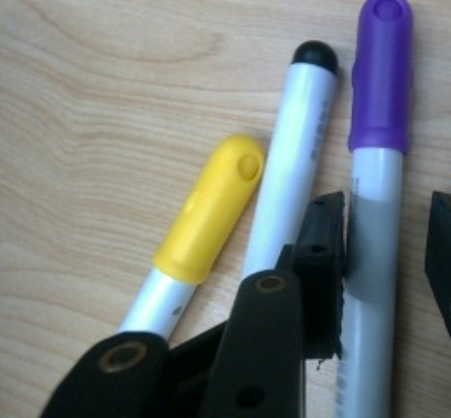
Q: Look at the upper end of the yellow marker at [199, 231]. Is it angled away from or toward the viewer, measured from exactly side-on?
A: Toward
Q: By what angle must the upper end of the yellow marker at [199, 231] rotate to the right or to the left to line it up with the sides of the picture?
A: Turn it left by 30 degrees
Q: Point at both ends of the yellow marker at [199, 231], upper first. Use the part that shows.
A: [252, 138] and [140, 337]
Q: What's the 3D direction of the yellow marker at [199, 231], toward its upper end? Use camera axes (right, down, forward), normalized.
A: (0.47, -0.86, -0.19)
